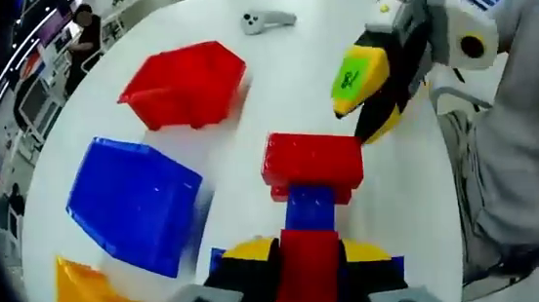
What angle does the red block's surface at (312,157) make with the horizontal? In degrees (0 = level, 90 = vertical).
6°
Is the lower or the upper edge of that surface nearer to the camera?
Lower
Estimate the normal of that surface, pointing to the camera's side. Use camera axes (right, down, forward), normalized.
(-0.11, -0.44, -0.89)
